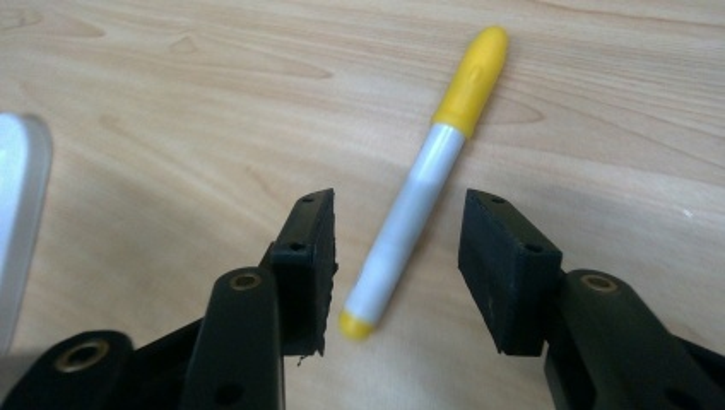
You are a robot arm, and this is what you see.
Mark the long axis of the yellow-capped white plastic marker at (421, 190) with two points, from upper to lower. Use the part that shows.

(499, 28) and (350, 337)

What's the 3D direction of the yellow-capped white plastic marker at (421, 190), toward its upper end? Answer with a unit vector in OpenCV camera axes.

[0.44, -0.90, 0.06]

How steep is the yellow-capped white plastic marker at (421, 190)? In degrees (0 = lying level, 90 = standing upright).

0°

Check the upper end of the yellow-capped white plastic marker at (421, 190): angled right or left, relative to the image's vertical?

Right

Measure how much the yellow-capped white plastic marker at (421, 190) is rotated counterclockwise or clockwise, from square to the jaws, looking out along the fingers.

Clockwise by 27°

